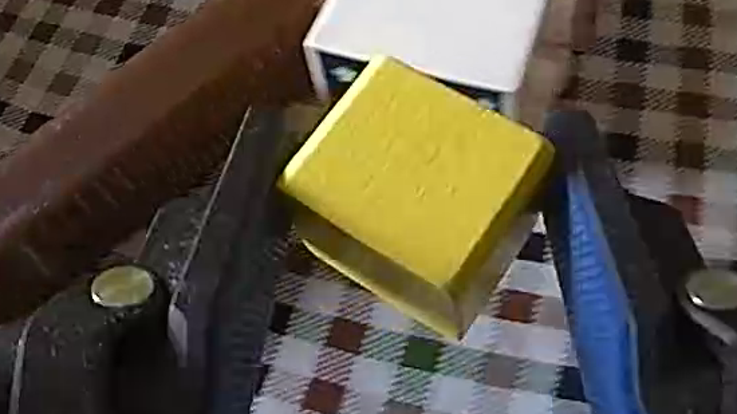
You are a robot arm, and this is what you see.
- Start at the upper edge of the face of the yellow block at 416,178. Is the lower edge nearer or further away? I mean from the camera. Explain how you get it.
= Normal (right, down, forward): [-0.07, -0.32, -0.94]
Result: nearer
